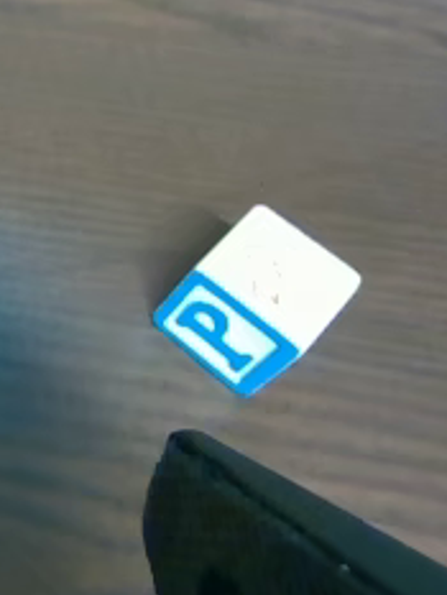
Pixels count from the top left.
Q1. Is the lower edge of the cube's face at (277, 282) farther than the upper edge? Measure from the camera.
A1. no

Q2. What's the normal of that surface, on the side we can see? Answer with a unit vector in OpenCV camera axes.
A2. x=0.42, y=-0.45, z=-0.79

